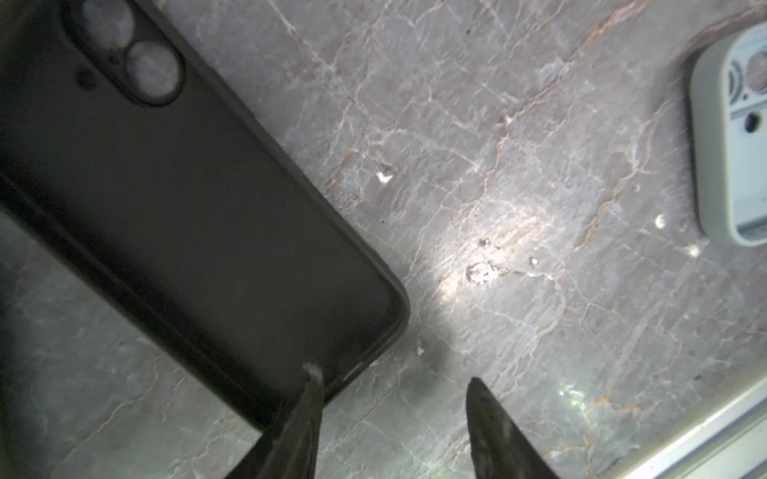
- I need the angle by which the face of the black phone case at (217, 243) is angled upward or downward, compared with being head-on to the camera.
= Downward by 10 degrees
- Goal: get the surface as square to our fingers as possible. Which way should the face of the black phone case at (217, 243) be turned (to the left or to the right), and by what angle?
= Turn it to the left by 5 degrees
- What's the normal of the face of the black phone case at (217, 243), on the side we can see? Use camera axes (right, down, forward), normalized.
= x=0.06, y=0.15, z=-0.99
